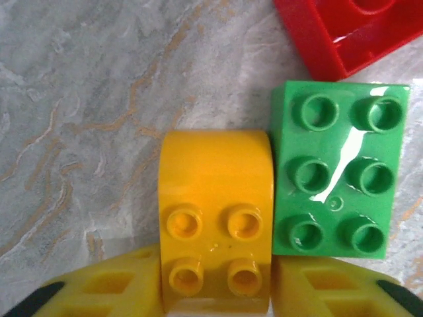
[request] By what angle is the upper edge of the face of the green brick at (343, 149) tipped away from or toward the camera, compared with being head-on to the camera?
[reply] toward by 7 degrees
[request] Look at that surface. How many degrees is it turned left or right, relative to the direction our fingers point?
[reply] left by 3 degrees
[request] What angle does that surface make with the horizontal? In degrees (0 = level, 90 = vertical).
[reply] 2 degrees
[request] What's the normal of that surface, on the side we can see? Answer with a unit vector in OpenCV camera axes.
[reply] (-0.07, 0.14, -0.99)
